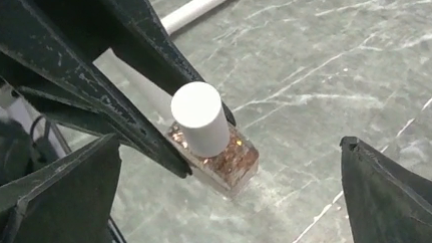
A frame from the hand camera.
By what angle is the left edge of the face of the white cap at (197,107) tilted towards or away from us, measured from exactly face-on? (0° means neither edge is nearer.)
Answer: away by 14 deg
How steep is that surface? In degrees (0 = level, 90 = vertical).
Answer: 22 deg
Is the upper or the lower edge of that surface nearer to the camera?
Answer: lower
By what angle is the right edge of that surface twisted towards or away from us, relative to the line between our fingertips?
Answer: towards by 7 deg
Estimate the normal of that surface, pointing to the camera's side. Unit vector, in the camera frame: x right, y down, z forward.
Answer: (-0.19, -0.22, -0.96)
